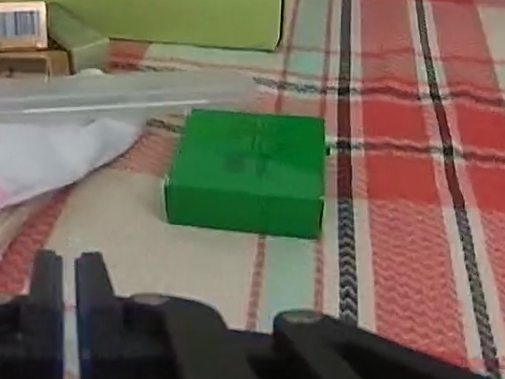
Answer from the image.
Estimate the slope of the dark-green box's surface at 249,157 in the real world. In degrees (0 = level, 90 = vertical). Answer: 1°
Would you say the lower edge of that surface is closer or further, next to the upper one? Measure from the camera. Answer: closer
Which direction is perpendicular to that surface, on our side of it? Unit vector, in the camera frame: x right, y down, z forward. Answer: [0.08, -0.79, -0.61]
